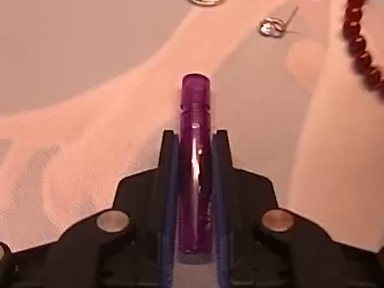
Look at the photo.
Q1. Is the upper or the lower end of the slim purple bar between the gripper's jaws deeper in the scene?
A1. The upper end.

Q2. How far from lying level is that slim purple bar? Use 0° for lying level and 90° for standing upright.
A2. 2 degrees.

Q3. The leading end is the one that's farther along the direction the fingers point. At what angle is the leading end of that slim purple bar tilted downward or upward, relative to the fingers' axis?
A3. Upward by 39 degrees.

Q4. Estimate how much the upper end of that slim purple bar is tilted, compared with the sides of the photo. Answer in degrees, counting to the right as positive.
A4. 1

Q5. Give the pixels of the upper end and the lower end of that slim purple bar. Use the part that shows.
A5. (196,74) and (194,254)

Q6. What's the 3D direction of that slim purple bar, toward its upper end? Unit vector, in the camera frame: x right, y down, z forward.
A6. [0.01, -0.93, 0.36]

